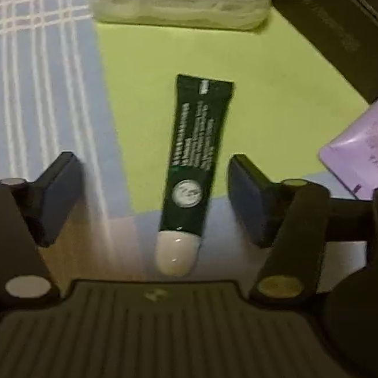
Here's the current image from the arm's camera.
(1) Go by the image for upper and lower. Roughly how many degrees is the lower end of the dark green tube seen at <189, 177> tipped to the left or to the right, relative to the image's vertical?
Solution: 9° left
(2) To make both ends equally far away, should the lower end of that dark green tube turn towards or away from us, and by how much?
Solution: turn it 18° away from us
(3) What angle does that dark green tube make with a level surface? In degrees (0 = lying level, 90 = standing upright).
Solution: 3°
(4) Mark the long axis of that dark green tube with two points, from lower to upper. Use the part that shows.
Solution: <173, 276> and <203, 77>
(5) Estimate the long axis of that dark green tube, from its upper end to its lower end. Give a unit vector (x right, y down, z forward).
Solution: x=-0.14, y=0.96, z=-0.26
